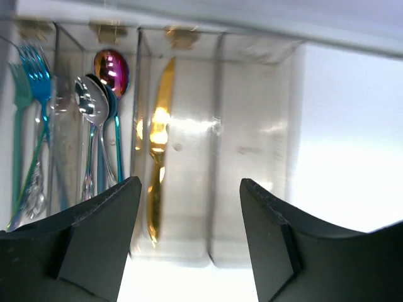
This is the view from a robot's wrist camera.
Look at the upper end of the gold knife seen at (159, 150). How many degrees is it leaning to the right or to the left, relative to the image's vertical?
5° right.
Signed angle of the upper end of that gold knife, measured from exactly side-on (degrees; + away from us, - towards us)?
1
